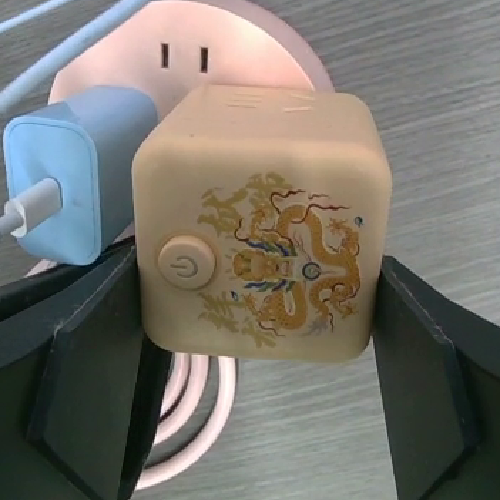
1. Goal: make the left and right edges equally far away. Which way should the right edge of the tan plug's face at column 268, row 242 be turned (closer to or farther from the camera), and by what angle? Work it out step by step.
Normal (right, down, forward): [-0.12, 0.32, -0.94]
Result: Turn it farther from the camera by 6°
